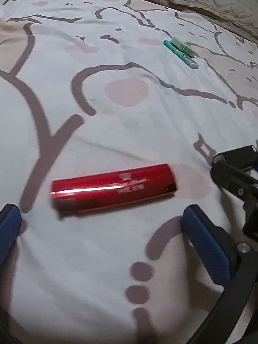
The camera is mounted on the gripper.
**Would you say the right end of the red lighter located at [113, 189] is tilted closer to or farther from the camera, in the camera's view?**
farther

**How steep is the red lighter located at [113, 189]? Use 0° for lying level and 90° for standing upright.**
1 deg

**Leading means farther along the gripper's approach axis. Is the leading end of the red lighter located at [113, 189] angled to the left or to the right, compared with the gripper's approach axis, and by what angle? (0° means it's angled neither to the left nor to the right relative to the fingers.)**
75 deg right

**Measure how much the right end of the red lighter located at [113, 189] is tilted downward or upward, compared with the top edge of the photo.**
11 deg up

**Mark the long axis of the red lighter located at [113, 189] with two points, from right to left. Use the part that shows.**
[174, 176] and [51, 200]

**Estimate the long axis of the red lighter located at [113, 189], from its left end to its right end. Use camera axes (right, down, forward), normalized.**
[0.92, -0.17, 0.36]

